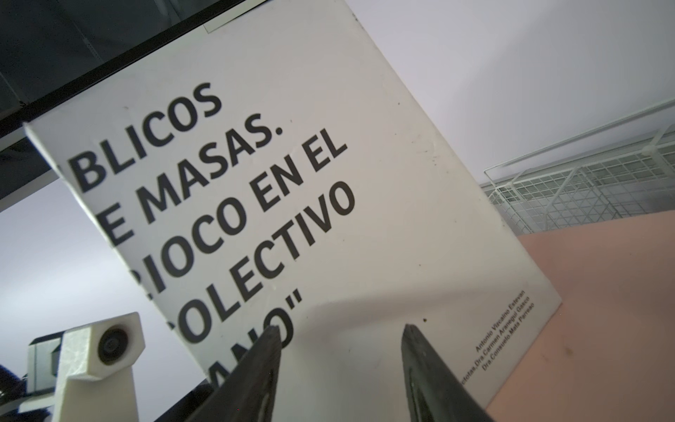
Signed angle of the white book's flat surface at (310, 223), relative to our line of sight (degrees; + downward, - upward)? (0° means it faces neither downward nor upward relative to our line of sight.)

-6

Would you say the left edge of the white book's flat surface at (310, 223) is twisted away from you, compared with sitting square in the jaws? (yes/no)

No.

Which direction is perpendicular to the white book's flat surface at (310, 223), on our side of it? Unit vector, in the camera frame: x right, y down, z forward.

[0.14, -0.15, -0.98]

